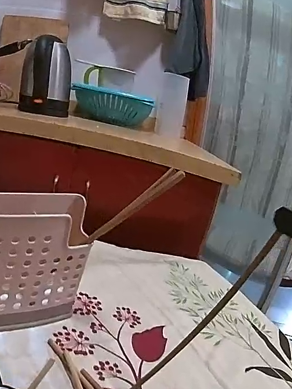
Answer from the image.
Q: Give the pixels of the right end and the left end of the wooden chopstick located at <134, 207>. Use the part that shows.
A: <182, 169> and <84, 244>
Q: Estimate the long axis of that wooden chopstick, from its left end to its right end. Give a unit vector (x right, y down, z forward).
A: x=0.80, y=-0.58, z=-0.16
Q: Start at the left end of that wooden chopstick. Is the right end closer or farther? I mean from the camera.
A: Closer
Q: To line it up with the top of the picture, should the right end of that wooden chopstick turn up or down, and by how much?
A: Turn it down by 37°
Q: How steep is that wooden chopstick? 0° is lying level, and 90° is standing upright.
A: 53°
